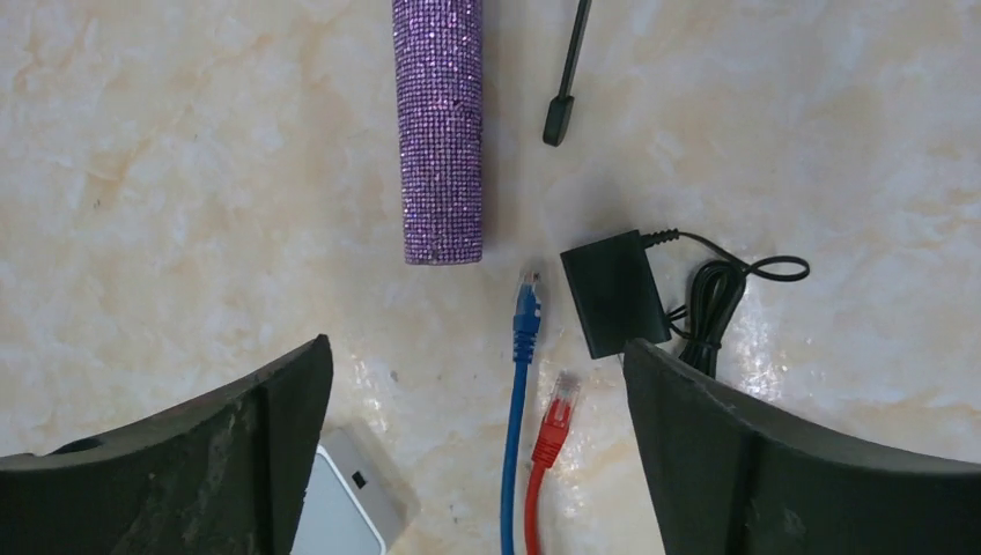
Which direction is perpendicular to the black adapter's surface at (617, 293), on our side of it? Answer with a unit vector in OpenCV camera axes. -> (-0.24, 0.10, -0.97)
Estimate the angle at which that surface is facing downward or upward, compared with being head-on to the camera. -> 8 degrees downward
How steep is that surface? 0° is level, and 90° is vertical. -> 2 degrees
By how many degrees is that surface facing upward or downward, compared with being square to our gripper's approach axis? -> 43 degrees upward
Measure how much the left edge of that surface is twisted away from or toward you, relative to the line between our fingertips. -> 14 degrees away from me
